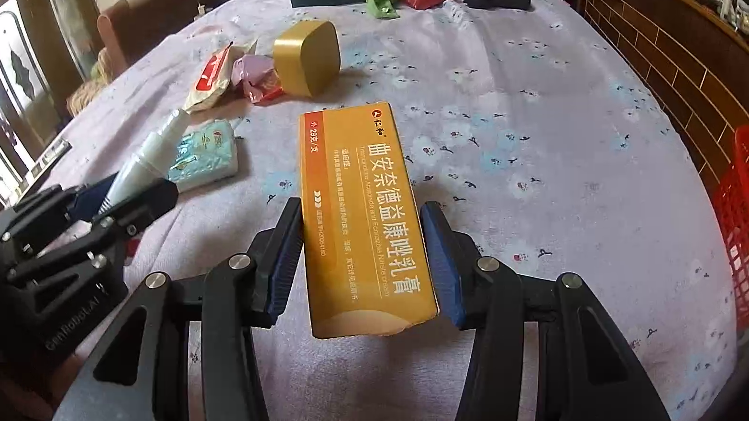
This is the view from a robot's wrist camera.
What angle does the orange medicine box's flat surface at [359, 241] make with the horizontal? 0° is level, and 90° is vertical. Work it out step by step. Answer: Normal (right, down, forward): x=-0.01, y=-0.43, z=-0.90
Up: x=-0.11, y=-0.54, z=-0.83
Result: 10°
